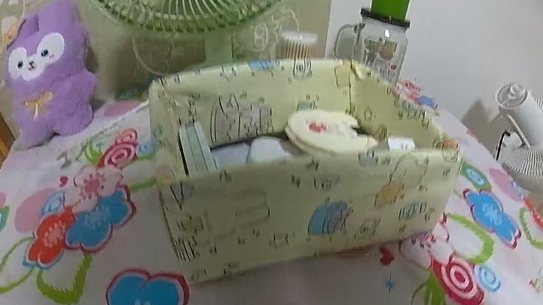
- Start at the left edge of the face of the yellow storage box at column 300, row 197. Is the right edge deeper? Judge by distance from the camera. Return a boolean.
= True
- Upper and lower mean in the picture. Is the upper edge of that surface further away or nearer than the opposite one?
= Nearer.
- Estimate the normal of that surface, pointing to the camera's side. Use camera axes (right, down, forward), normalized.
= x=0.29, y=0.55, z=-0.78
